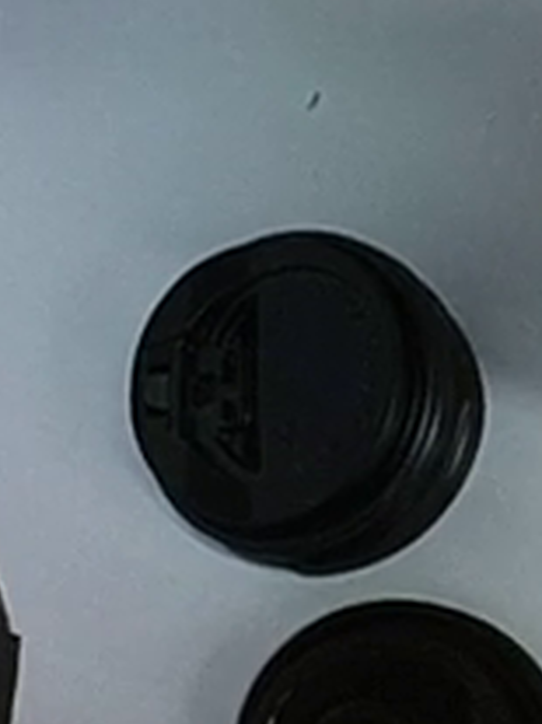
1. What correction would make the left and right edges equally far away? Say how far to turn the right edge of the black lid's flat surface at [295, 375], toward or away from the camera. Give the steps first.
Normal (right, down, forward): (-0.39, -0.31, -0.87)
Result: Turn it away from the camera by 23°
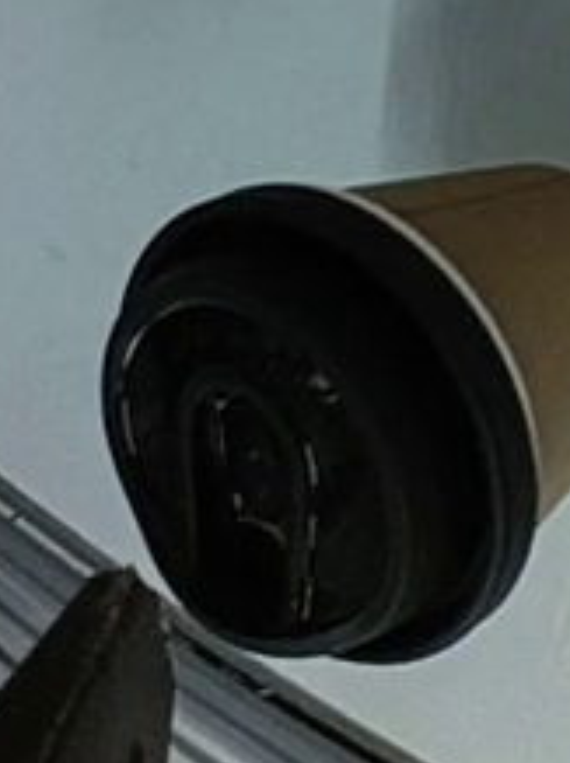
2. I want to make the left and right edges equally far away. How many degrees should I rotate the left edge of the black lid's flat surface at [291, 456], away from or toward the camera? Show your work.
Normal (right, down, forward): (-0.63, 0.31, -0.71)
Result: Turn it toward the camera by 42°
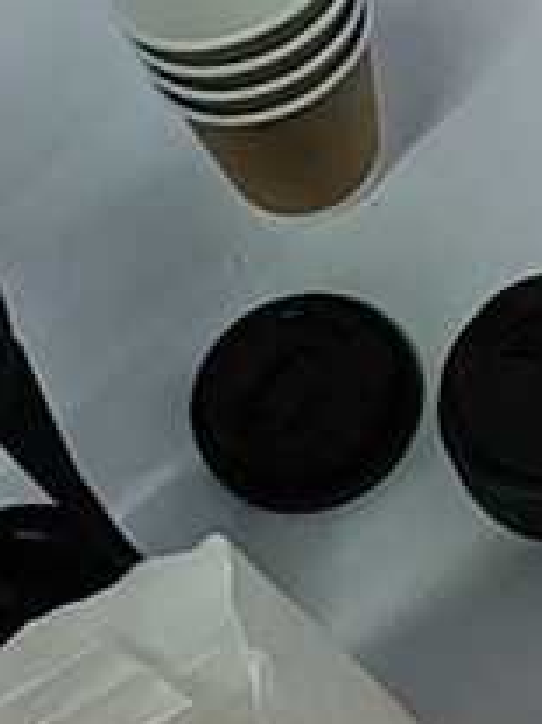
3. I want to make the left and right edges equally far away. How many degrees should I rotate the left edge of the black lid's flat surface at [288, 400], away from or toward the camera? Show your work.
Normal (right, down, forward): (-0.27, -0.39, -0.88)
Result: Turn it toward the camera by 16°
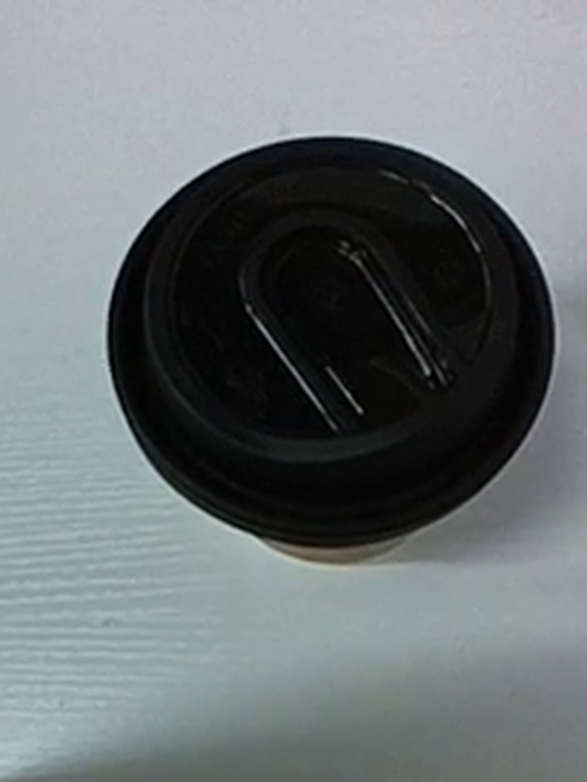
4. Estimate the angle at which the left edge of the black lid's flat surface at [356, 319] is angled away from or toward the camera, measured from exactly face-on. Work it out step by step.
Normal (right, down, forward): (-0.05, -0.39, -0.92)
Result: 0°
